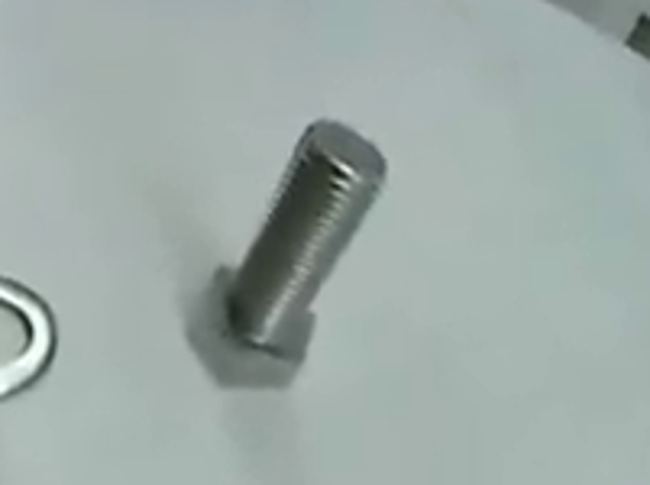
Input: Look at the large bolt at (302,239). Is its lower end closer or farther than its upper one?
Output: farther
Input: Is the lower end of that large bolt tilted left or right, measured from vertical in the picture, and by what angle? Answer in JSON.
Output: {"direction": "left", "degrees": 27}
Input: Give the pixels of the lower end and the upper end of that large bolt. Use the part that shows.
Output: (245,346) and (354,132)
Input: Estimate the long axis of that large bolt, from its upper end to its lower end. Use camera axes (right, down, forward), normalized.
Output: x=-0.41, y=0.69, z=0.60
